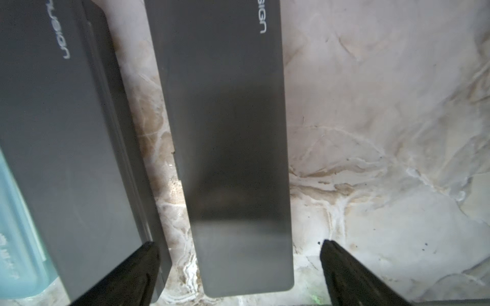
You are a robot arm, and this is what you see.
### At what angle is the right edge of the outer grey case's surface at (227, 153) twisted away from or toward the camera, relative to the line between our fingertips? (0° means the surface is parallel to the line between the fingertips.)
1 degree away from the camera.

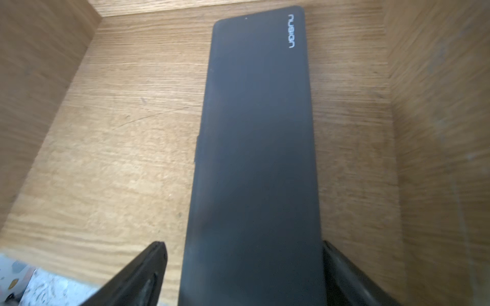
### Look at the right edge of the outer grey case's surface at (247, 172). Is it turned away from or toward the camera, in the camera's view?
Toward the camera.

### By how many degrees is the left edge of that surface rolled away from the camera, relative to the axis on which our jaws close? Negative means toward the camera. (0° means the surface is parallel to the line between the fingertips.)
11

